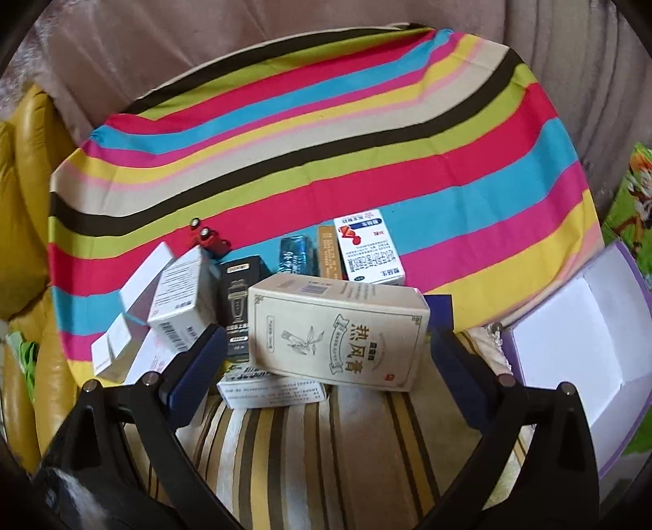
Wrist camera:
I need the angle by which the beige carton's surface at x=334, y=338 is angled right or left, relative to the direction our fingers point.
left by 10 degrees
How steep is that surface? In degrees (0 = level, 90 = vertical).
36 degrees
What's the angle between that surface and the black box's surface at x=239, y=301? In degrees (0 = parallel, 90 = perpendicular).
37 degrees
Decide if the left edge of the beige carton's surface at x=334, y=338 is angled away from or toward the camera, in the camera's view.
away from the camera
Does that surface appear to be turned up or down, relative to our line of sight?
down
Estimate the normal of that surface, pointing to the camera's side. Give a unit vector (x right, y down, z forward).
x=-0.18, y=0.11, z=-0.98
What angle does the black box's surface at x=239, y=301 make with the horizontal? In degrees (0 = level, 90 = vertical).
2 degrees
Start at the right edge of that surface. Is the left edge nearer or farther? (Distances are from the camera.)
farther
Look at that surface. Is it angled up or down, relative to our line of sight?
up
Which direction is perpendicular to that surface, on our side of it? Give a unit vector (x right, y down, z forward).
x=-0.17, y=-0.52, z=-0.84
